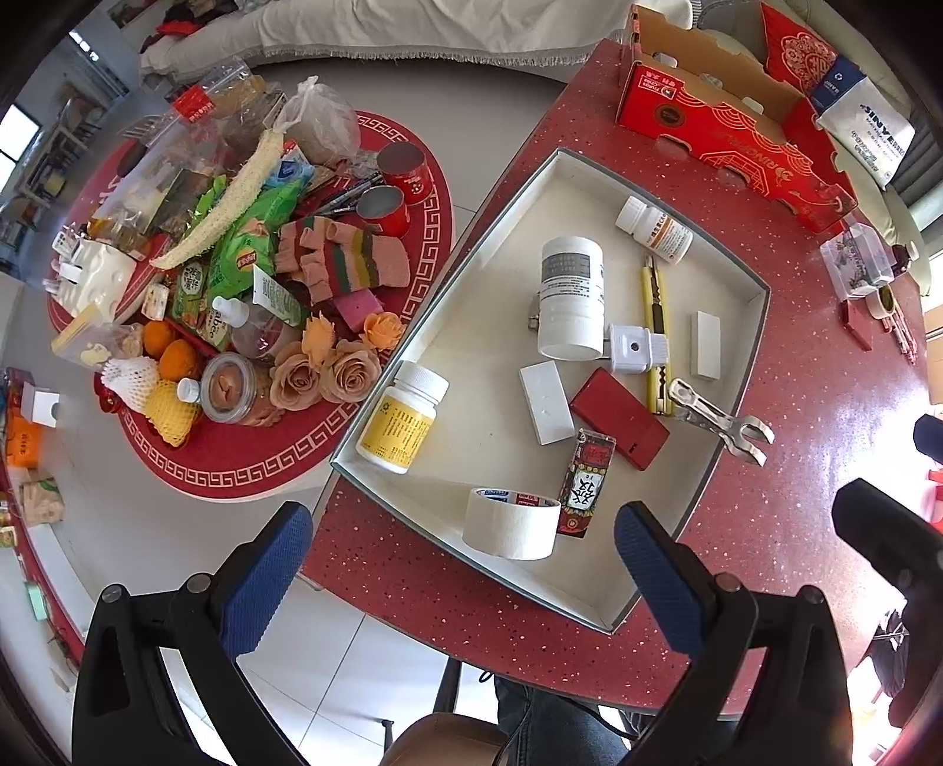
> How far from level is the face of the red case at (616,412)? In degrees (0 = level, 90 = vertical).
3 deg
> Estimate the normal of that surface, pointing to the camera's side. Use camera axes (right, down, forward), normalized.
x=-0.08, y=-0.13, z=-0.99
